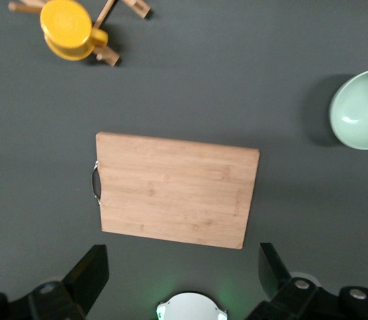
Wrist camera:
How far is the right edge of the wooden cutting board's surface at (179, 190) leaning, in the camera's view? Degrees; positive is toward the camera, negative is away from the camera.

10

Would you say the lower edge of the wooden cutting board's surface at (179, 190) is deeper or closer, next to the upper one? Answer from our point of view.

Deeper.

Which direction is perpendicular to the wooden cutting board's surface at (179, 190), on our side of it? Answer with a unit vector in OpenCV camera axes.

[-0.15, 0.35, -0.93]

